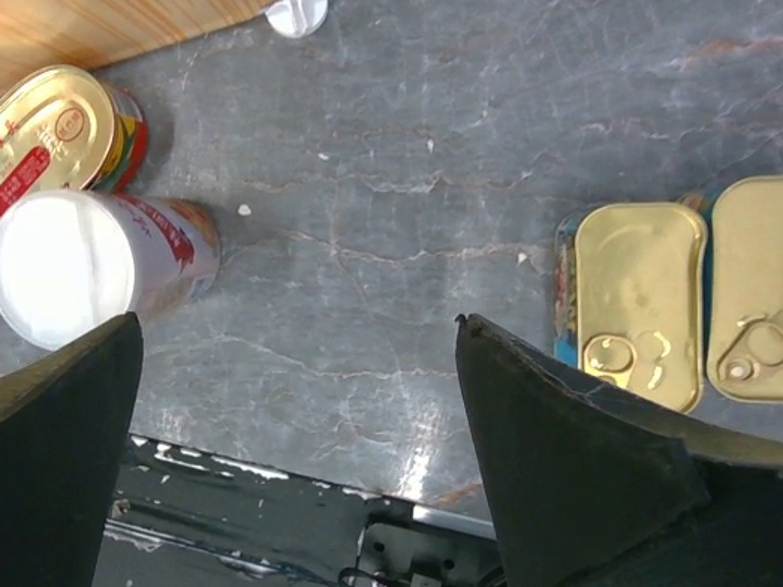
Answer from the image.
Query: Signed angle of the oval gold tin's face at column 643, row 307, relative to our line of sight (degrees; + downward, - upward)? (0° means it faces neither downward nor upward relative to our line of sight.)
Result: 10
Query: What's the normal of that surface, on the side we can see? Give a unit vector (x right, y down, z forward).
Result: x=0.01, y=0.14, z=-0.99
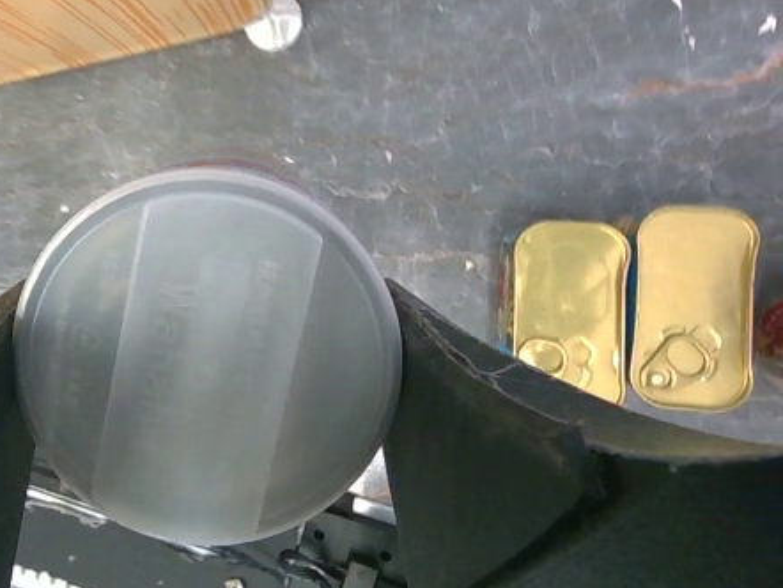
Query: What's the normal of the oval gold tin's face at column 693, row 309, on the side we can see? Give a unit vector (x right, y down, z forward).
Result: x=0.03, y=0.11, z=-0.99
